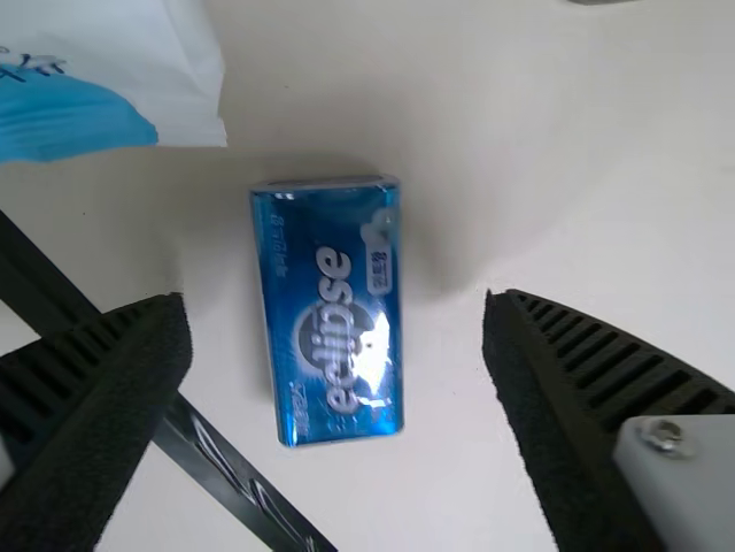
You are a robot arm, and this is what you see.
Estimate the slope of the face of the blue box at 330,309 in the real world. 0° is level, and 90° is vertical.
2°

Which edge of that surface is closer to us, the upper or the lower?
upper

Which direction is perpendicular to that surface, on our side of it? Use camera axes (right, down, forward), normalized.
(0.12, 0.28, -0.95)

